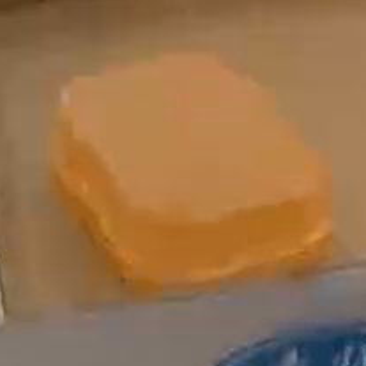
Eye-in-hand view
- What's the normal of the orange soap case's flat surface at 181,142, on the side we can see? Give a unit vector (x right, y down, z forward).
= [-0.02, -0.80, -0.61]
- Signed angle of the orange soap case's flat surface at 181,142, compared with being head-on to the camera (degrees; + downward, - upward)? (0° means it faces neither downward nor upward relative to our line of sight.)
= -55
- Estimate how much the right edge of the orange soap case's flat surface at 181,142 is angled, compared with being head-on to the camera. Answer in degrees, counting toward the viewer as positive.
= 2
